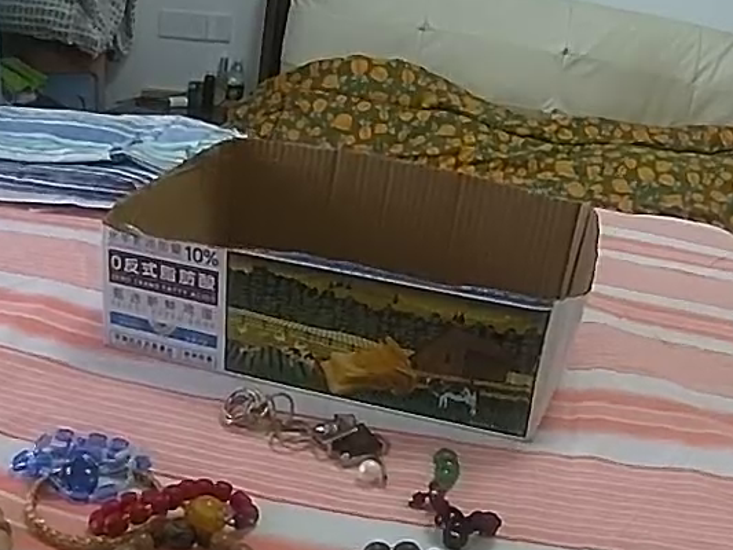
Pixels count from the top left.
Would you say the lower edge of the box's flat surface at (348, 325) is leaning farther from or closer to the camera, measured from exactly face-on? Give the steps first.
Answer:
Normal (right, down, forward): x=-0.27, y=0.39, z=-0.88
Result: farther
